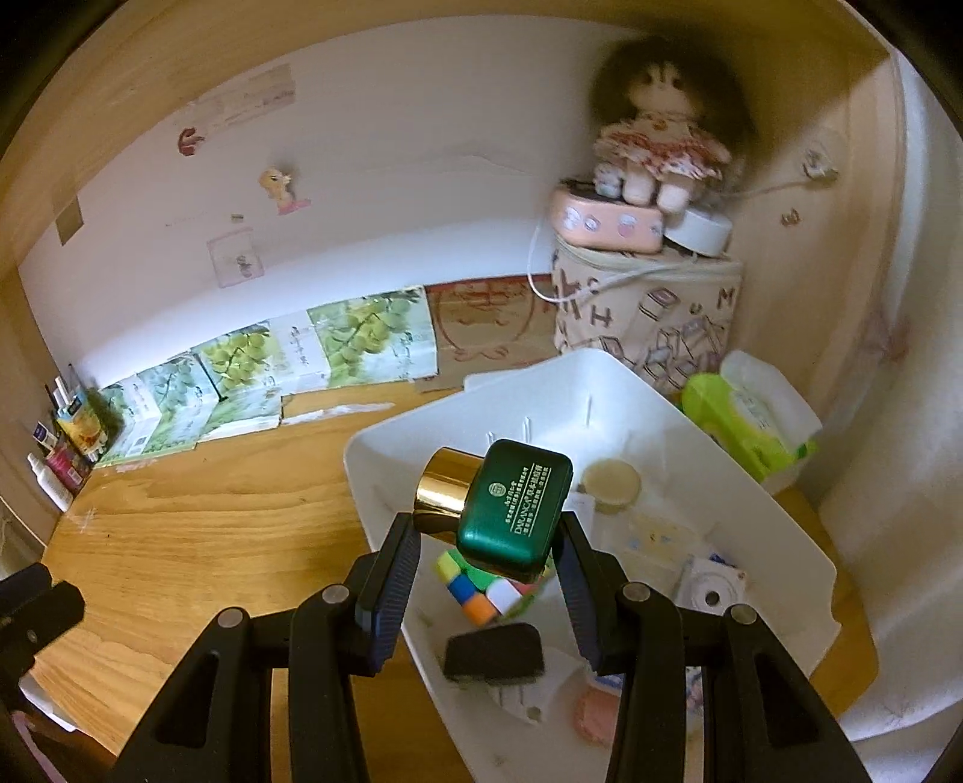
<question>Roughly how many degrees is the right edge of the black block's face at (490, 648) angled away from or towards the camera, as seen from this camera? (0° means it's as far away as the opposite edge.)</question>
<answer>6° towards the camera</answer>
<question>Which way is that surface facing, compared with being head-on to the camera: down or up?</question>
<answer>up</answer>
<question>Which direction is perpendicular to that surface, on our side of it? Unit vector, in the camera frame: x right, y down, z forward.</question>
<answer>x=-0.12, y=-0.78, z=-0.62</answer>
